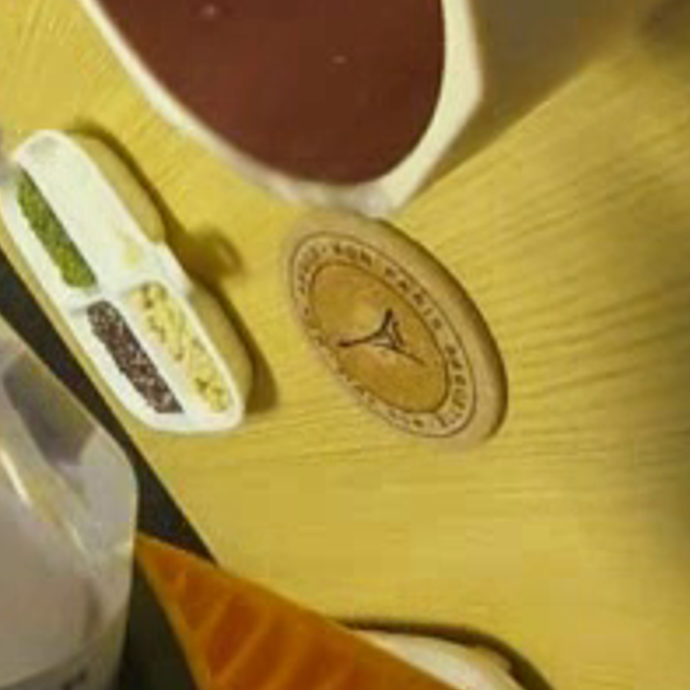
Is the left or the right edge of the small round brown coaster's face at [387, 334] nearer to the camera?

Right.

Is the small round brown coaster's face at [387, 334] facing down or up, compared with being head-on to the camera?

Down.

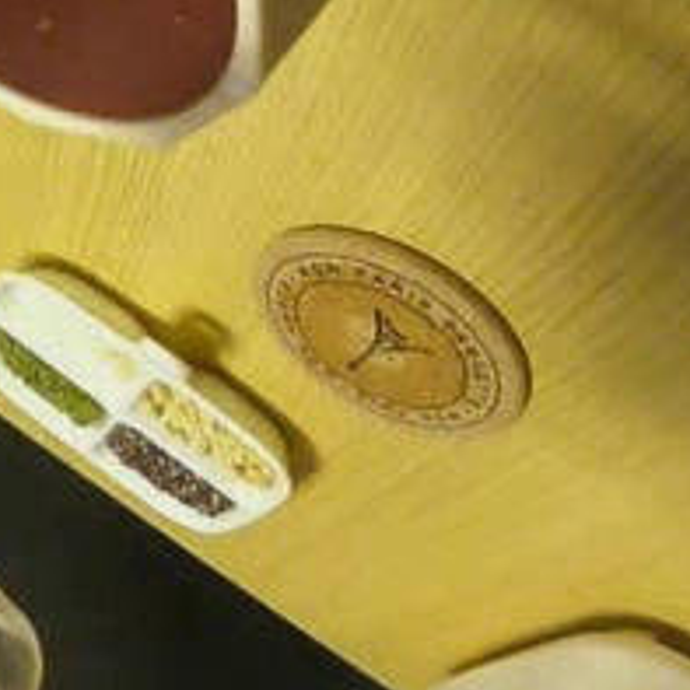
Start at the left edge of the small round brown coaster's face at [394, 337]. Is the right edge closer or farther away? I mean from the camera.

Closer.

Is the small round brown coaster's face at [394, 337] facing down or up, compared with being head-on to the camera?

Down.

